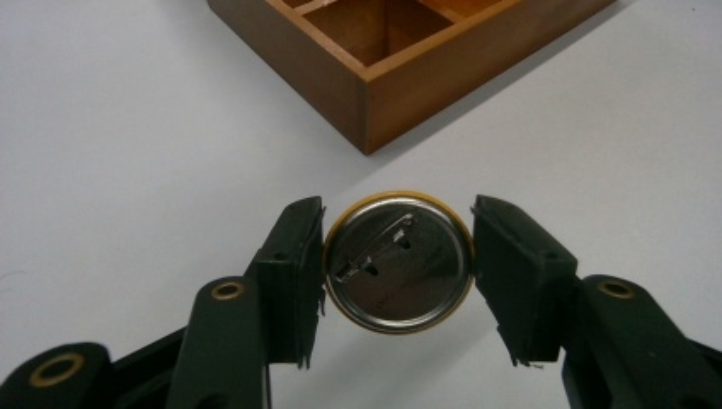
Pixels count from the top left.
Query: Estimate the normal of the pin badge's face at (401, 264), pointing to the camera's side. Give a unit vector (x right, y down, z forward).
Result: (0.00, 0.06, -1.00)
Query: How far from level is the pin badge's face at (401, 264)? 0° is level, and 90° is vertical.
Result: 36°
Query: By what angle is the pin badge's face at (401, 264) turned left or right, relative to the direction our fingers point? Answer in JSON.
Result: {"direction": "none", "degrees": 0}
